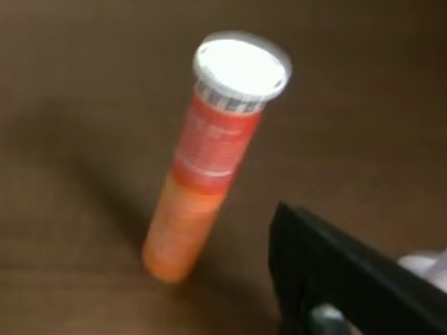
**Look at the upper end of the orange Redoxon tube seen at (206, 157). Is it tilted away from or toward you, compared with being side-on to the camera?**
Toward.

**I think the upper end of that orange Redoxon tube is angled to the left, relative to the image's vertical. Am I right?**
No.

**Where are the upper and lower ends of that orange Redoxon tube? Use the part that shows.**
(252, 36) and (159, 279)

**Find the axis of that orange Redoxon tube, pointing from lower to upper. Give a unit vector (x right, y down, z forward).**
[0.28, -0.67, -0.69]

